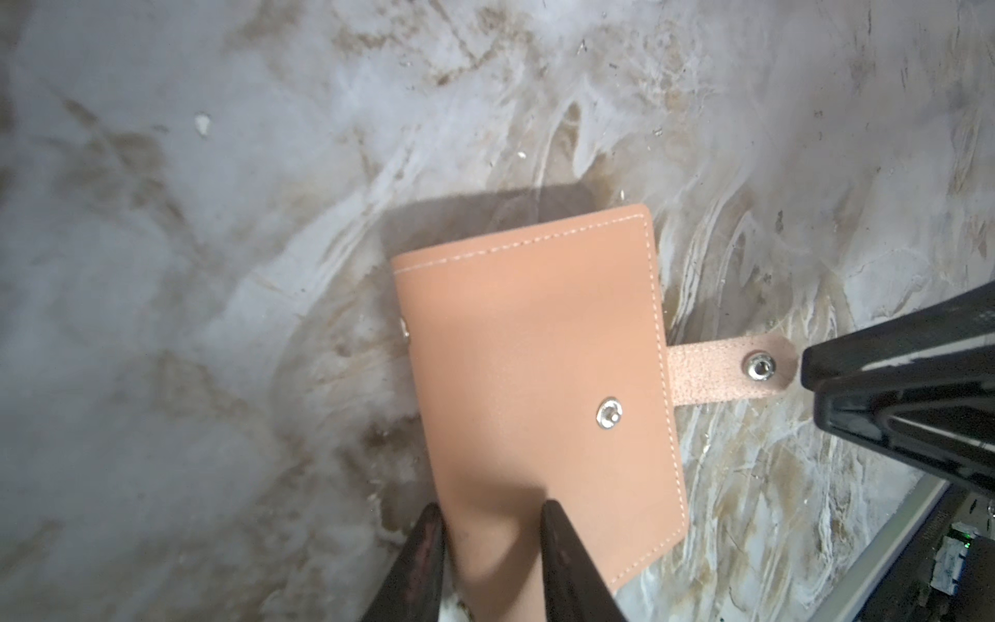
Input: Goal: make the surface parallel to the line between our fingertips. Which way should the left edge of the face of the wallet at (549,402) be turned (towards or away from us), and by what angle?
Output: Turn it away from us by 24 degrees.
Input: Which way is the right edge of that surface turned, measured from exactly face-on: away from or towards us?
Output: Away from us.
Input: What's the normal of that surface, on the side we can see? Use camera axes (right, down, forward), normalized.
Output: [0.43, 0.01, -0.90]
